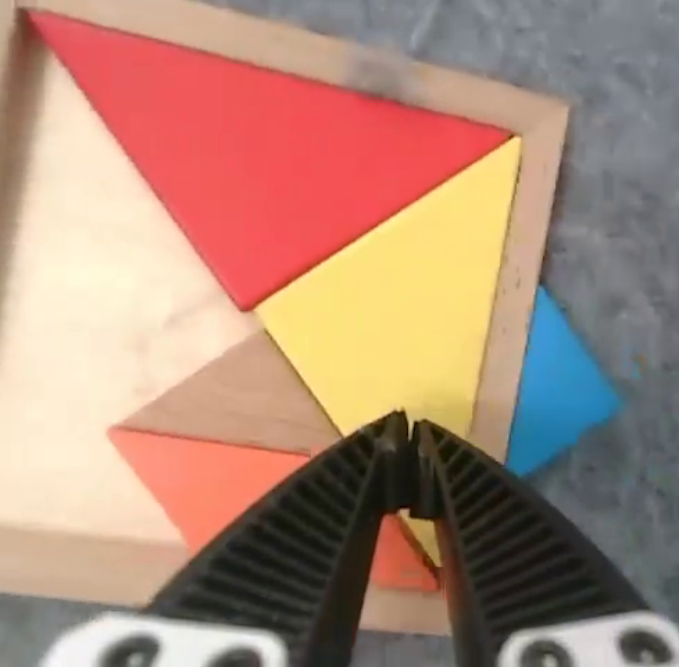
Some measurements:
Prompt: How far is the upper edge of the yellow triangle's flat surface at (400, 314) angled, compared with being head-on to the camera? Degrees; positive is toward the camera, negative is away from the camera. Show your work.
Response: Normal (right, down, forward): (0.01, 0.00, -1.00)
Result: -1

